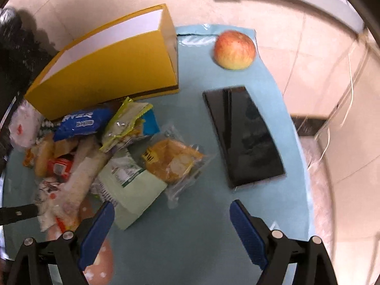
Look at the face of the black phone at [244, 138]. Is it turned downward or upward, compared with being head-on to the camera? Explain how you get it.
Normal (right, down, forward): [-0.19, -0.50, -0.85]
Result: Up
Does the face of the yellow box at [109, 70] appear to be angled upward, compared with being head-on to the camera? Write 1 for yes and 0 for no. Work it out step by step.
Normal (right, down, forward): [0.05, 0.88, -0.47]
Result: 0
